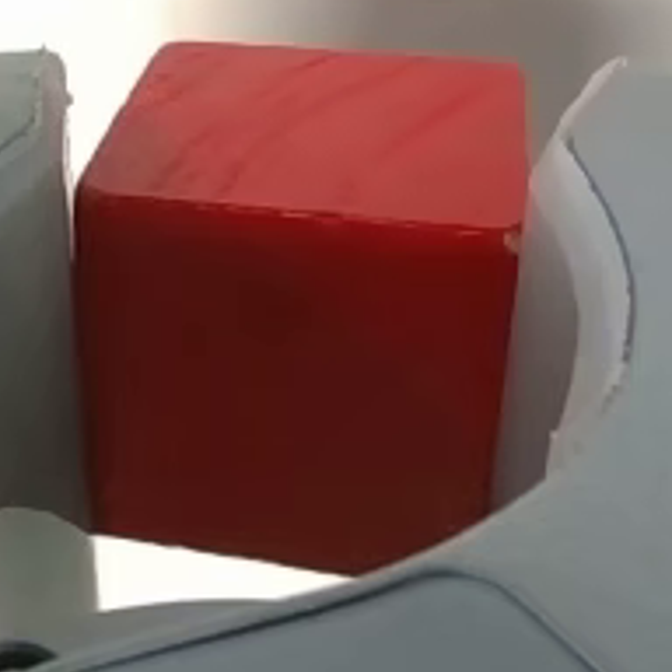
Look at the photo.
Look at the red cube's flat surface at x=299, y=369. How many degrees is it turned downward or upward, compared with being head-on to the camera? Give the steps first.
Normal (right, down, forward): (-0.12, 0.51, -0.85)
Result: Down by 32°

